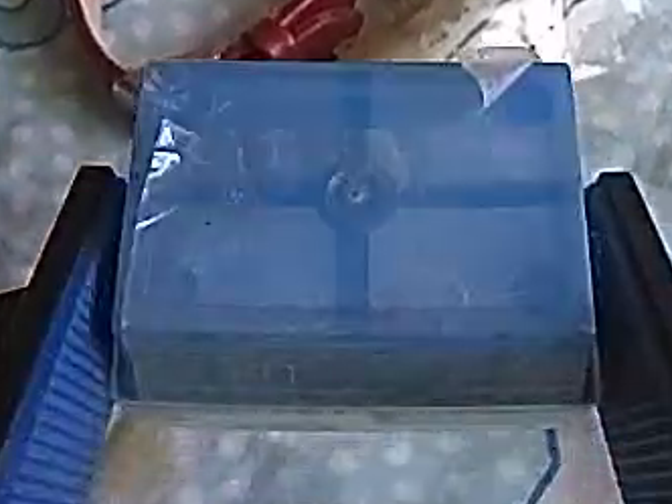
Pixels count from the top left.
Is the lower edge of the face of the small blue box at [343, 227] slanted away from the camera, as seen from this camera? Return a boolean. false
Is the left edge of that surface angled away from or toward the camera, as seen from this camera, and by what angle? 4 degrees away
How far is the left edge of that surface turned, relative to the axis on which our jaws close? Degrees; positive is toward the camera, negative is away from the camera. -3
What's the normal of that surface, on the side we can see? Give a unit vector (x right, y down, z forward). [-0.06, -0.42, -0.90]
